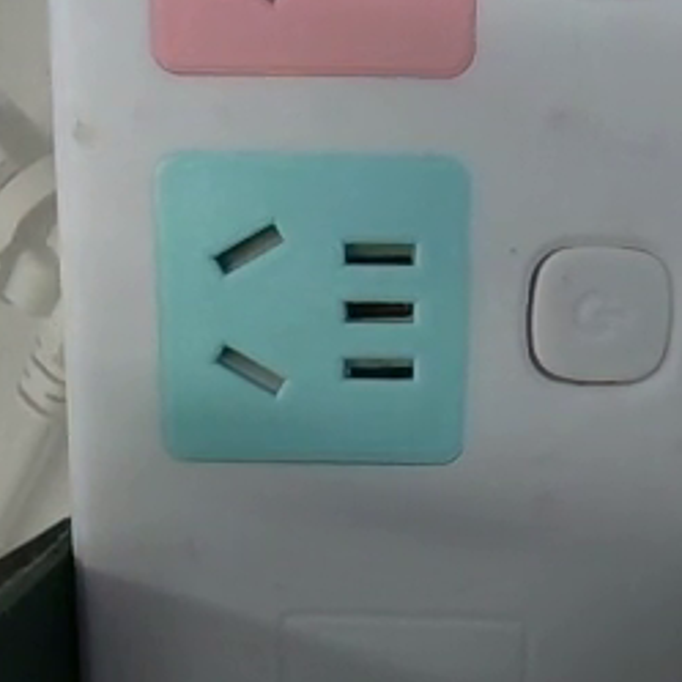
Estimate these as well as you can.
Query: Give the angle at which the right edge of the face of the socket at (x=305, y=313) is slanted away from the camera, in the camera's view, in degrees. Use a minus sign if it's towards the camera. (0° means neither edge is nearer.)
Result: -7
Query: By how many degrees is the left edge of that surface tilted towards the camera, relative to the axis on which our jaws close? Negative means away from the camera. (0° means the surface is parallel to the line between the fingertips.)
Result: -1
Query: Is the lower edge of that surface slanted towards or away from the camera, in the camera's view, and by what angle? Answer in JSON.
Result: {"direction": "away", "degrees": 4}
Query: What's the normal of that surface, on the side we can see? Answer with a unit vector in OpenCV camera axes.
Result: x=-0.09, y=0.09, z=-0.99
